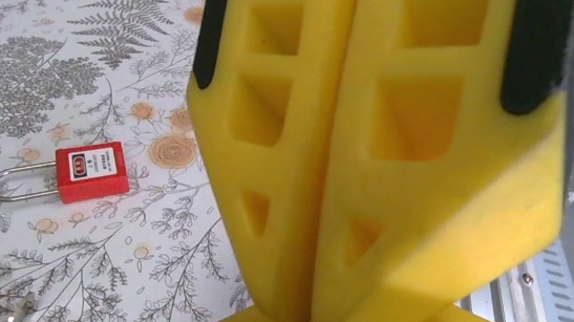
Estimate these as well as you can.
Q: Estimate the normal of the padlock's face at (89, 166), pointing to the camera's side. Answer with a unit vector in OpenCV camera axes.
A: x=0.17, y=-0.61, z=-0.77
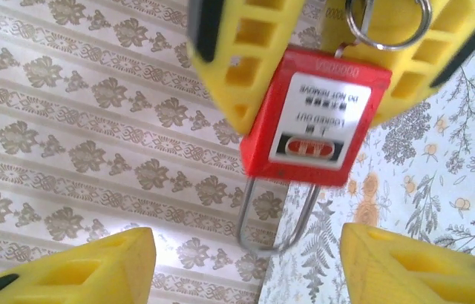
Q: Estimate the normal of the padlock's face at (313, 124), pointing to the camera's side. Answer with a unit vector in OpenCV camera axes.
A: x=0.10, y=0.48, z=-0.87
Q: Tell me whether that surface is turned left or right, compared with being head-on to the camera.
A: right
